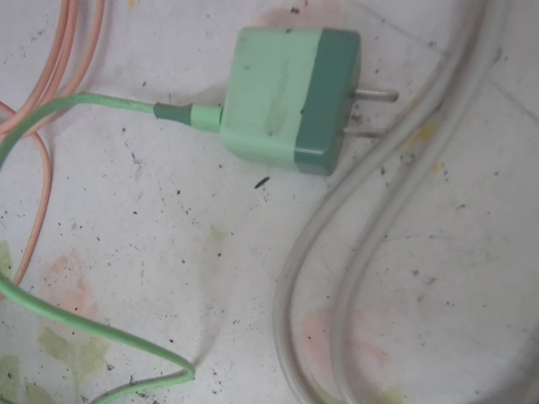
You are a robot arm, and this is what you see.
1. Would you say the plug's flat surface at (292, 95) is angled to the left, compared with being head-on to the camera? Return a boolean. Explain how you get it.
Normal (right, down, forward): x=-0.25, y=-0.17, z=-0.95
Result: True
